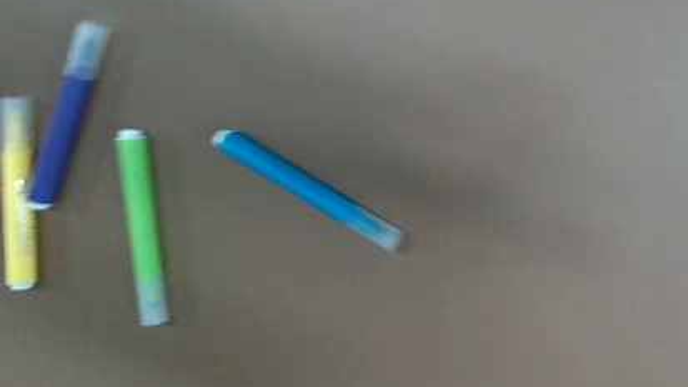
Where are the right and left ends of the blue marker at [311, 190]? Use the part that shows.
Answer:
[399, 244] and [216, 132]
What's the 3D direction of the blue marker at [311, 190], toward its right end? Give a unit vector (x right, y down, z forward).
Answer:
x=0.83, y=0.53, z=-0.17
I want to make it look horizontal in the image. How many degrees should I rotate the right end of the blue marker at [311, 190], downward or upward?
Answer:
Turn it up by 31 deg.
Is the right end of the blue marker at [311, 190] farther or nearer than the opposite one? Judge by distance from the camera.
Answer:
Nearer.
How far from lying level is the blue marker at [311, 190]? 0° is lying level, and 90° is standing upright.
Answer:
4 deg.
